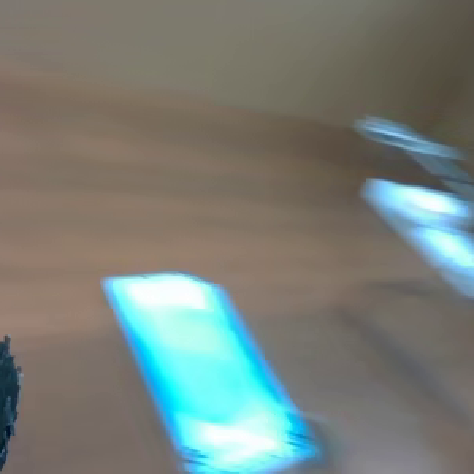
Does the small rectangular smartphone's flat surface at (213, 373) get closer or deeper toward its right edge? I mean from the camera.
deeper
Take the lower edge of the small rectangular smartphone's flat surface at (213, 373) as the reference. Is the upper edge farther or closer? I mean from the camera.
farther
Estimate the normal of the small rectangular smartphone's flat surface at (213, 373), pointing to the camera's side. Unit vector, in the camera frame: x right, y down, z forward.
[0.36, -0.77, -0.53]
